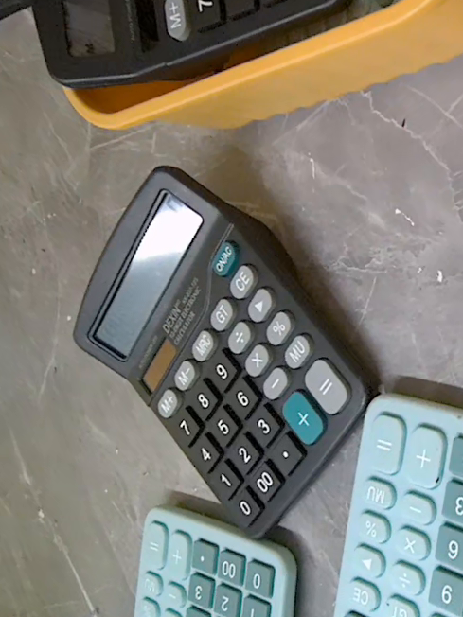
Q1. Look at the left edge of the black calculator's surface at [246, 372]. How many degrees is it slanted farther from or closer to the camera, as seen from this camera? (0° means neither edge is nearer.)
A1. farther from the camera by 47°

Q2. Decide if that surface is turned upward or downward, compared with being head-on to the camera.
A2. downward

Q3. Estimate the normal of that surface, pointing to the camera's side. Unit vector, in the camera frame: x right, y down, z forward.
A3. [-0.73, 0.14, -0.67]

